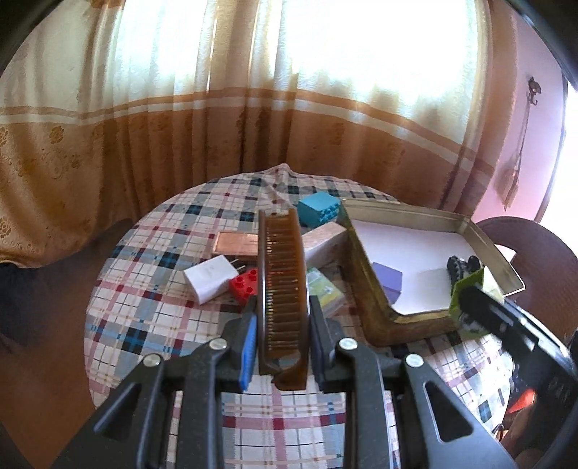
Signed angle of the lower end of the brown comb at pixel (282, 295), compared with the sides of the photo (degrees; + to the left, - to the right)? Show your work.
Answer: Ends: lower (284, 390); upper (279, 200)
Result: -1
